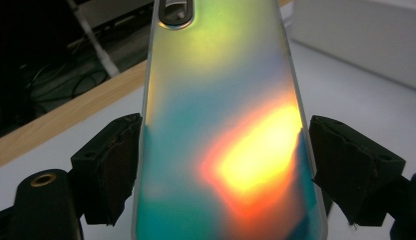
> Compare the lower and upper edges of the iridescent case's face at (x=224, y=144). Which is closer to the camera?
lower
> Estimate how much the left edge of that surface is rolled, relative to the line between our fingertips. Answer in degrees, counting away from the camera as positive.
7
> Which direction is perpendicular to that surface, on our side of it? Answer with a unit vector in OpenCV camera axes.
(-0.11, -0.26, -0.96)
